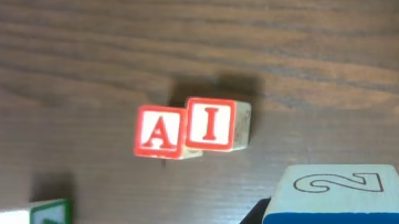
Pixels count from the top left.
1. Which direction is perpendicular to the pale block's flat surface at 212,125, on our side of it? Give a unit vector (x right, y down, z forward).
[-0.42, -0.05, -0.91]
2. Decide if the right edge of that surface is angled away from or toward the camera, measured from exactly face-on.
Toward.
